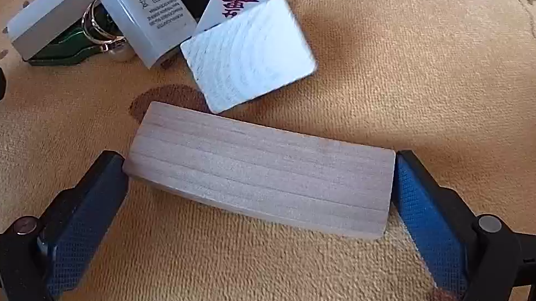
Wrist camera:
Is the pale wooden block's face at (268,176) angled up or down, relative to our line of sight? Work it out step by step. Normal (right, down, forward): x=-0.05, y=-0.32, z=-0.95
Result: up
